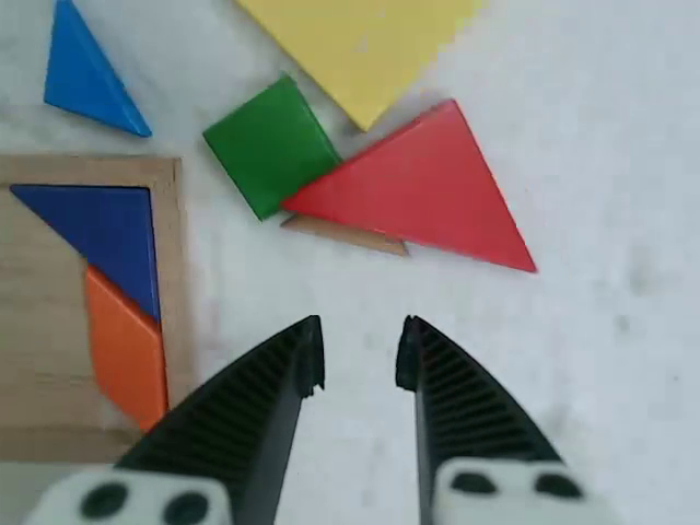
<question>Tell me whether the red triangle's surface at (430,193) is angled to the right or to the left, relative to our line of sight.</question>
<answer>right</answer>
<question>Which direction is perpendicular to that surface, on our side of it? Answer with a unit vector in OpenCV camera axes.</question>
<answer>x=0.13, y=0.20, z=-0.97</answer>
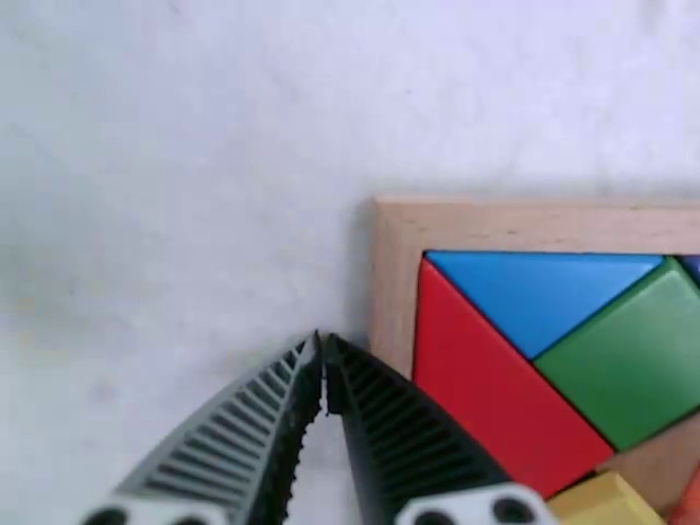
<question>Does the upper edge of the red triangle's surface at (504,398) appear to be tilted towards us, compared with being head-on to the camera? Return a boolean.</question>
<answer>true</answer>
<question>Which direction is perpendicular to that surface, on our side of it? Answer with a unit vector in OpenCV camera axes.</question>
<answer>x=-0.06, y=0.33, z=-0.94</answer>
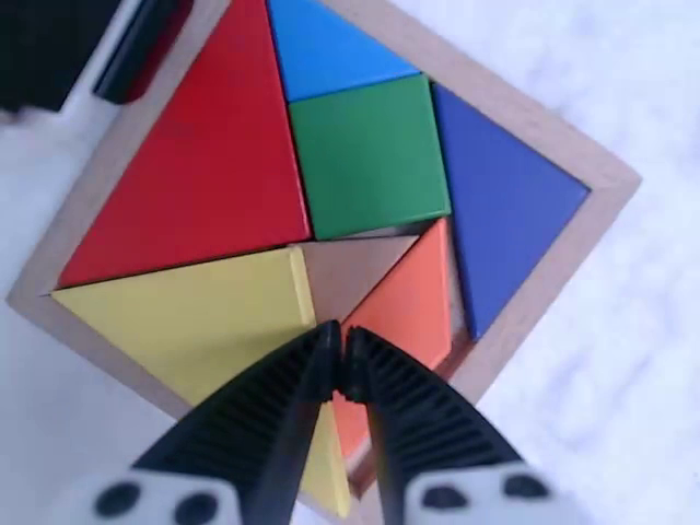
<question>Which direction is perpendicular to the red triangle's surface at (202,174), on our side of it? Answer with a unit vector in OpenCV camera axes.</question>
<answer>x=-0.11, y=0.14, z=-0.98</answer>
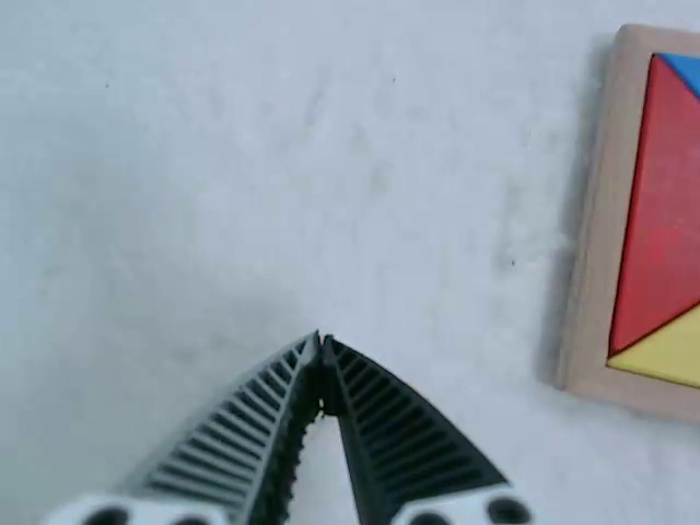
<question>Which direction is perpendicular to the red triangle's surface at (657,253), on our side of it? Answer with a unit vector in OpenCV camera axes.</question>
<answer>x=-0.12, y=-0.24, z=-0.96</answer>
